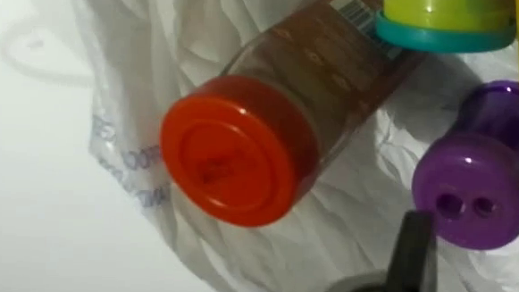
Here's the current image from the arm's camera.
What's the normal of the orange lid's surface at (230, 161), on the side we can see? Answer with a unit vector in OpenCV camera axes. [-0.49, 0.46, -0.74]
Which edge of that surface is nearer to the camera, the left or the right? The right edge.
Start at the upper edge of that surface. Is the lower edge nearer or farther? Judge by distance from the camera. Farther.
